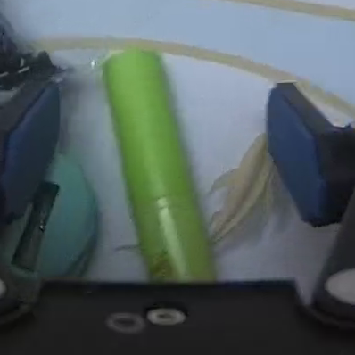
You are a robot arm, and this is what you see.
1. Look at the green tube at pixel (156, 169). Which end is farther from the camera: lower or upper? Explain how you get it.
Ends: upper (128, 50); lower (186, 286)
Axis, lower to upper (right, down, forward): [-0.24, -0.95, 0.19]
Result: Upper
